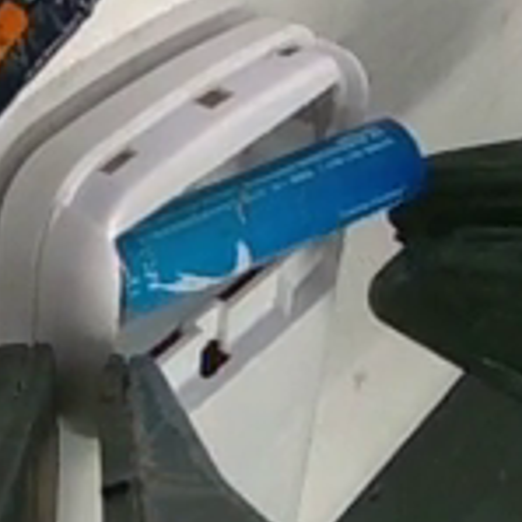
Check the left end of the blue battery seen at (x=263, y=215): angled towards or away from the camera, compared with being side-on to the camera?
Towards
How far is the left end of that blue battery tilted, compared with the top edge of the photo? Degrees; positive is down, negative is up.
23
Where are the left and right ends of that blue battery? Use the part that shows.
(x=109, y=279) and (x=418, y=149)
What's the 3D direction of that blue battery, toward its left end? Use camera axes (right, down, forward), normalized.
[-0.75, 0.33, -0.57]
